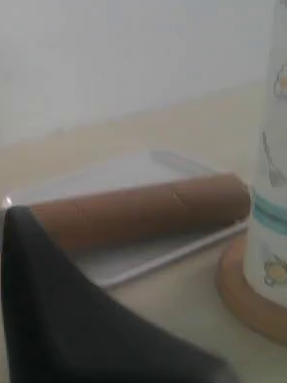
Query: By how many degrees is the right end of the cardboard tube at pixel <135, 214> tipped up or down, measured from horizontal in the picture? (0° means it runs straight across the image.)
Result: 9 degrees up.
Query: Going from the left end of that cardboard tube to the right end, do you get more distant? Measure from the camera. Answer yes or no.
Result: Yes.
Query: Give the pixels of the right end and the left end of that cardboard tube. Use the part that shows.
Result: <249, 196> and <33, 230>
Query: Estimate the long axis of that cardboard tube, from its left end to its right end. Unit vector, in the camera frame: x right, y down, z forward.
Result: [0.89, -0.16, 0.42]
